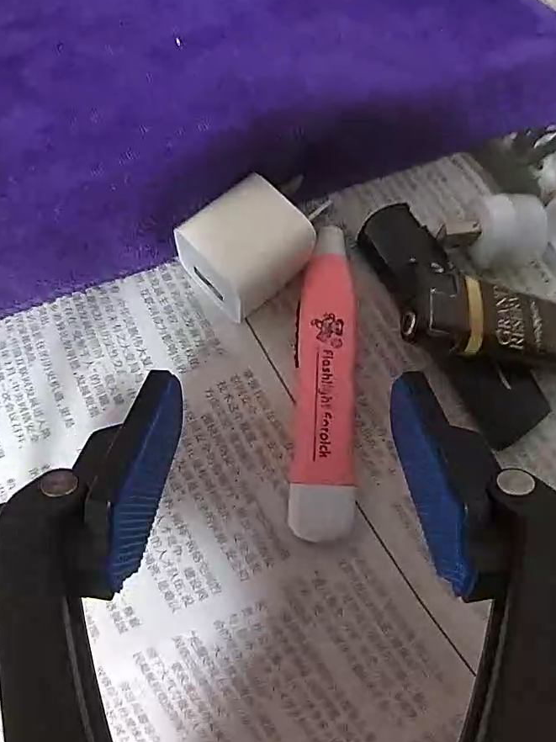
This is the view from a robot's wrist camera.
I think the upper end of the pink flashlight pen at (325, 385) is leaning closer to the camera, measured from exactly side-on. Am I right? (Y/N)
N
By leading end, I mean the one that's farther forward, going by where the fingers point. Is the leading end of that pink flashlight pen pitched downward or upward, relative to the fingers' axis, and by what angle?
Up by 44°.
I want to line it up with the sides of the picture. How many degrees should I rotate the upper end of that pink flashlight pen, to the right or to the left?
Turn it left by 3°.
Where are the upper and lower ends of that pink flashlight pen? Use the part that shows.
(331, 227) and (317, 543)
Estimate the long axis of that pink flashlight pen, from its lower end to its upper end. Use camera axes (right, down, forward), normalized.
(0.07, -0.95, 0.30)
